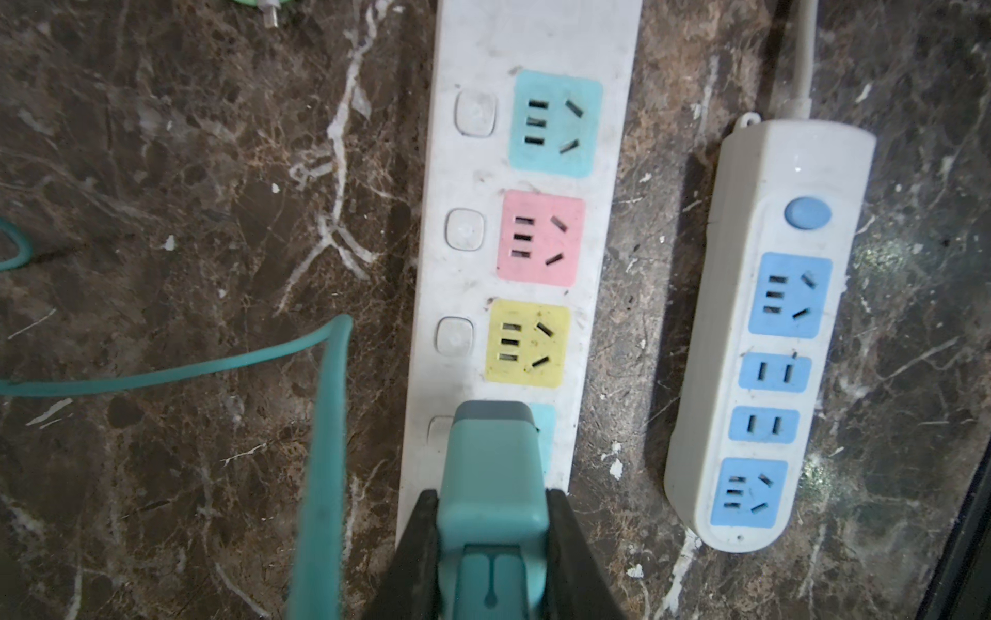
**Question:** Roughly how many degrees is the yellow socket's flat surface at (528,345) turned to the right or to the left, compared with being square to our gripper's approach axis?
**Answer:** 2° right

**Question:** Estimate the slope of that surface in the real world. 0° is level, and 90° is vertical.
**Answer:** 1°

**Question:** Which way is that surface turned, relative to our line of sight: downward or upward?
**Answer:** down

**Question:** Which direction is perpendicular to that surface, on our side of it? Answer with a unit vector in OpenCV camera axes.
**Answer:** x=0.05, y=0.16, z=-0.99

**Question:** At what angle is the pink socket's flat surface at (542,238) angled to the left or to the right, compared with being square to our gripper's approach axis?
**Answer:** 2° right

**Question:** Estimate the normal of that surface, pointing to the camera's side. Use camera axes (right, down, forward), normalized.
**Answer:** x=0.06, y=0.15, z=-0.99

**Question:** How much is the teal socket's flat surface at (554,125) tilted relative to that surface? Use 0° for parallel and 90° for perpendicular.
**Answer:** 0°

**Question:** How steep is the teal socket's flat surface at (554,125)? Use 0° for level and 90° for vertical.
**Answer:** 0°

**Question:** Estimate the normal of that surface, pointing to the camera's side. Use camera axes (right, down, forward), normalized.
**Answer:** x=0.06, y=0.16, z=-0.99

